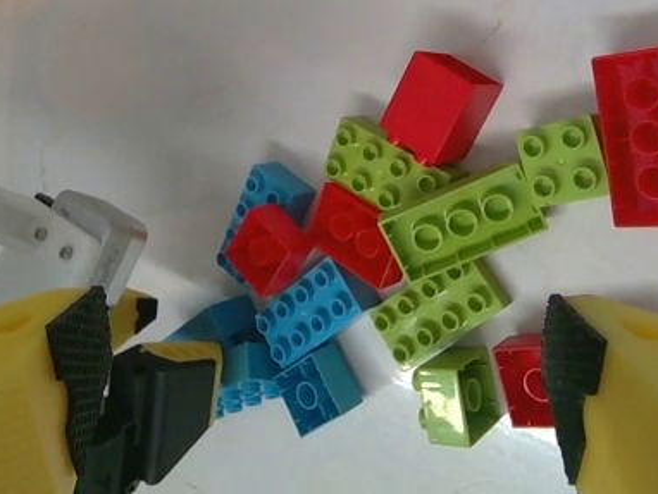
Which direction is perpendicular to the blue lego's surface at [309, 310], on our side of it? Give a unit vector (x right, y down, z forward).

x=-0.54, y=0.22, z=-0.81

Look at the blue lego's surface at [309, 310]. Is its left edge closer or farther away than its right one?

Farther away

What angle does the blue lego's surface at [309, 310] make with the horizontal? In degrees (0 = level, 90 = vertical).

4°

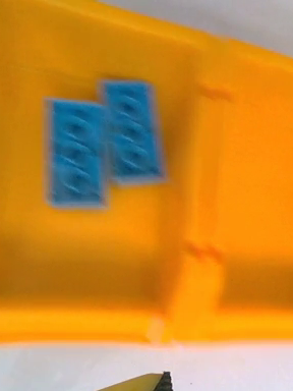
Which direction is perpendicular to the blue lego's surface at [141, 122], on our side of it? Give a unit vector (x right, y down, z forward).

x=-0.03, y=-0.10, z=-0.99

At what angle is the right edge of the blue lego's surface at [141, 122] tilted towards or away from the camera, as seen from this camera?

Towards by 2°

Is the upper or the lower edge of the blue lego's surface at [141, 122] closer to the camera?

Lower

